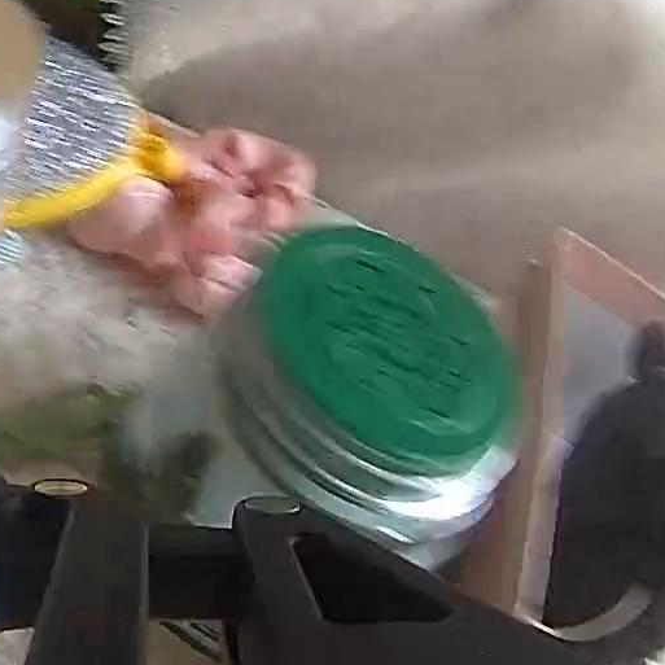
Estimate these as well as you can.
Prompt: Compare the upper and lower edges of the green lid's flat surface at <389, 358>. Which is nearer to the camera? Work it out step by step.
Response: Normal (right, down, forward): (0.45, -0.64, -0.63)
Result: lower

